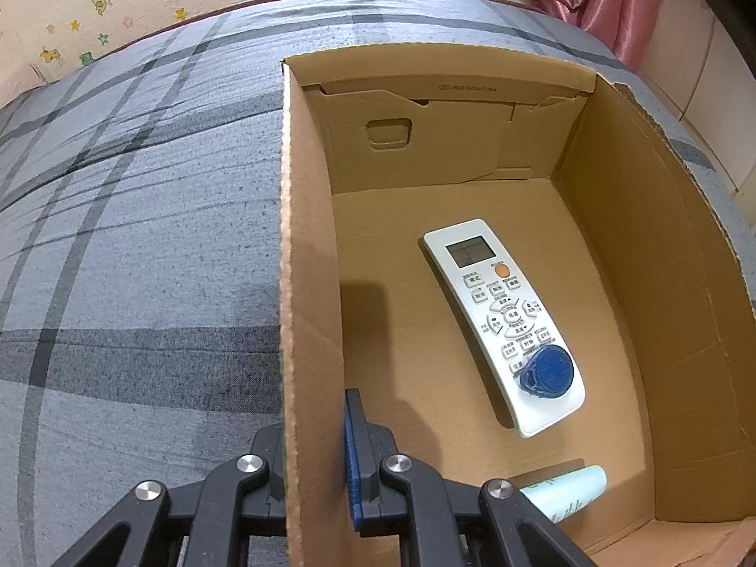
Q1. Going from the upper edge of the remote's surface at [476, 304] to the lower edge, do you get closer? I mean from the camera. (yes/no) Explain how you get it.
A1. Normal (right, down, forward): [-0.05, -0.57, -0.82]
Result: Yes.

